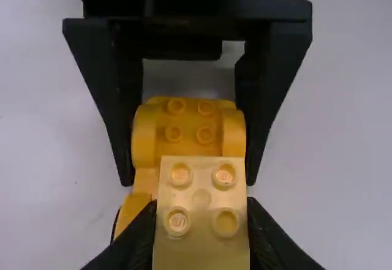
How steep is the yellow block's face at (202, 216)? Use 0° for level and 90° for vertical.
4°.
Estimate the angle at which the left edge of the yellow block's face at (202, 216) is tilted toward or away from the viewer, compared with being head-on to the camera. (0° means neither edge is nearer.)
1° away.
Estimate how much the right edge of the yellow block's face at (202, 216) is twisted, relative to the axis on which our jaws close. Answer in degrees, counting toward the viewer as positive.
0
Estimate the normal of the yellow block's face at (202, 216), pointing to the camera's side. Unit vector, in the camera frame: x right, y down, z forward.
x=-0.03, y=-0.37, z=-0.93
